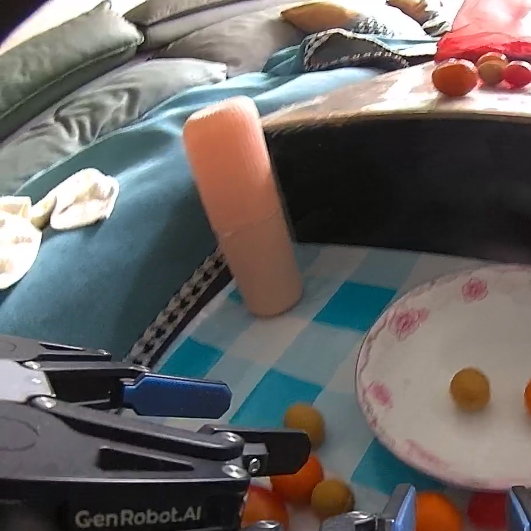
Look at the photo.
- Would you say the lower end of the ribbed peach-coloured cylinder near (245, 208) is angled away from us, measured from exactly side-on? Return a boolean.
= True
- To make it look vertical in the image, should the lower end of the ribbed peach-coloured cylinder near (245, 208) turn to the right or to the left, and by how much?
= Turn it 19 degrees left
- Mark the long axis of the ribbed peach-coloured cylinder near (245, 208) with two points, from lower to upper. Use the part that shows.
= (283, 312) and (213, 104)
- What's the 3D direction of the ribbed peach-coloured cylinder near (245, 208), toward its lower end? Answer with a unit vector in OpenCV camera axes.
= [0.33, 0.81, 0.48]
